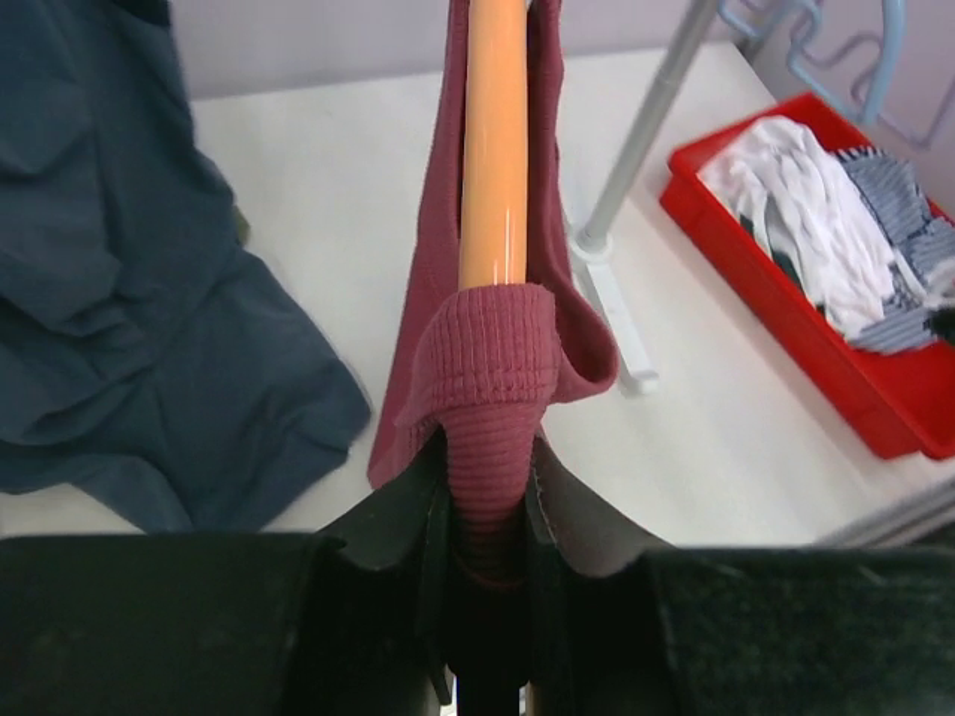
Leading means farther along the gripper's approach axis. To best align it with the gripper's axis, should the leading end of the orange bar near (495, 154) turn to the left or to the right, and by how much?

turn it to the left by 2°

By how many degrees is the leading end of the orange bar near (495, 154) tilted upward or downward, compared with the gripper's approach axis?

upward by 30°

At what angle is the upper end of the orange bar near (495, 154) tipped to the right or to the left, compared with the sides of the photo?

to the right by 2°

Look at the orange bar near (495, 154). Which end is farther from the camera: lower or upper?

the upper end

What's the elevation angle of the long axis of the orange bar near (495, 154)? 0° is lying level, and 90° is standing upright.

15°

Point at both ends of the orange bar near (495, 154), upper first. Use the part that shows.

(499, 0) and (491, 289)

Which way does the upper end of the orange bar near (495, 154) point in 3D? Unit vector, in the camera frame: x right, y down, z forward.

[0.03, -0.98, 0.18]

